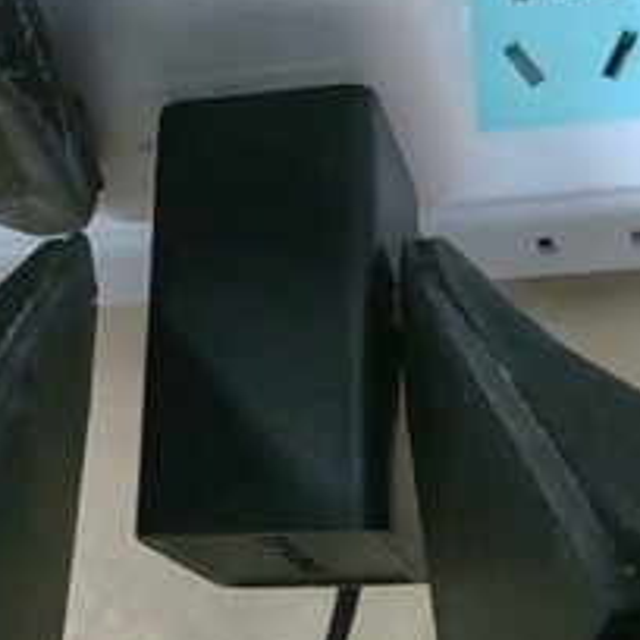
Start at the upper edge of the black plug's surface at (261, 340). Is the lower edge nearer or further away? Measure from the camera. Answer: nearer
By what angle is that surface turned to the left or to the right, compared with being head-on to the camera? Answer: 14 deg left
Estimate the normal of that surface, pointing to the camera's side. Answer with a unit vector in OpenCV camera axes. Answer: (-0.20, -0.27, -0.94)
